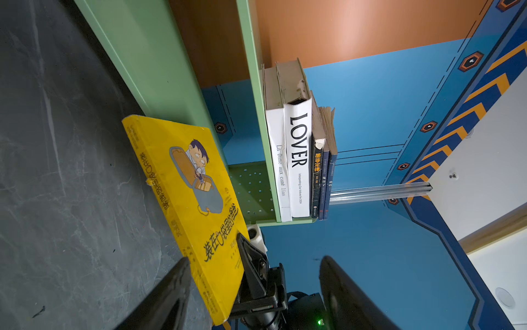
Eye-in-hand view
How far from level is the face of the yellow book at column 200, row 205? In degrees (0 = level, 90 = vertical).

17 deg

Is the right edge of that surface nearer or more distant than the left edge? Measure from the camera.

more distant

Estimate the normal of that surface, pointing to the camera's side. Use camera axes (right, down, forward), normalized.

[0.90, -0.39, -0.18]

